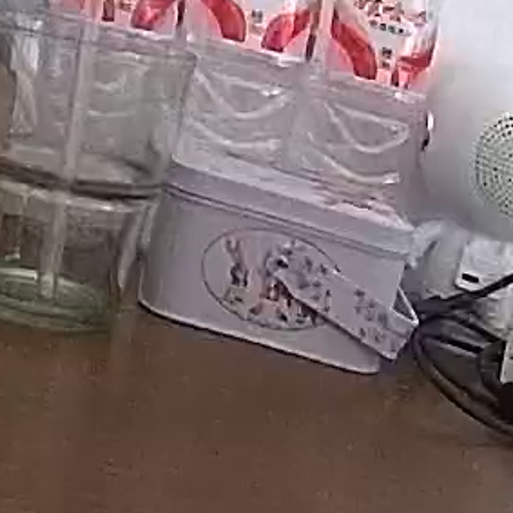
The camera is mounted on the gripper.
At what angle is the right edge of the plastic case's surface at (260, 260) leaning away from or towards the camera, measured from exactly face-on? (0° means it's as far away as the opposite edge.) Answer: Away by 4°
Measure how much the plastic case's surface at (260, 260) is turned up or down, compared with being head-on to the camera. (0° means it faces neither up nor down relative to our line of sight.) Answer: Down by 12°
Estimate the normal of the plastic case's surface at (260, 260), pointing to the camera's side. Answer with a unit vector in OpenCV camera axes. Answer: [0.06, 0.21, -0.98]
